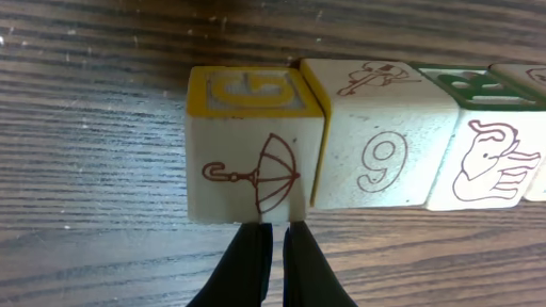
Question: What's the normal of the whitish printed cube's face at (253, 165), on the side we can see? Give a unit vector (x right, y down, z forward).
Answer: x=0.12, y=0.52, z=-0.84

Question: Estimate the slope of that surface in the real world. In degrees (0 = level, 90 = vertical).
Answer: 4 degrees.

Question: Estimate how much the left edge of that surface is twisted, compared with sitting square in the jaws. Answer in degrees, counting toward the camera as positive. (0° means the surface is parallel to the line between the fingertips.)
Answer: 6

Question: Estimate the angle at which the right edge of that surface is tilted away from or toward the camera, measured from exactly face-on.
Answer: Away by 5 degrees.

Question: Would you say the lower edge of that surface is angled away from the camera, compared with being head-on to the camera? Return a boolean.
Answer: True

